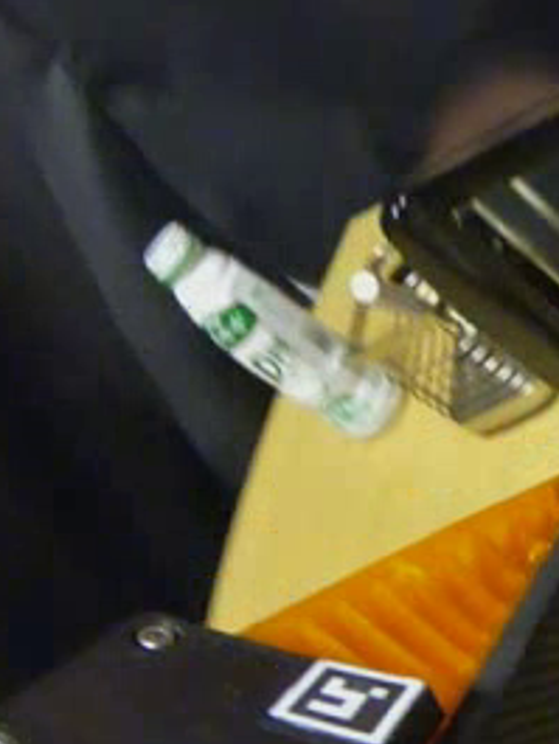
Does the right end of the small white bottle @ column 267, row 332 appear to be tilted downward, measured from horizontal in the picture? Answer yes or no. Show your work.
Ends: right column 389, row 422; left column 154, row 236
Result: yes
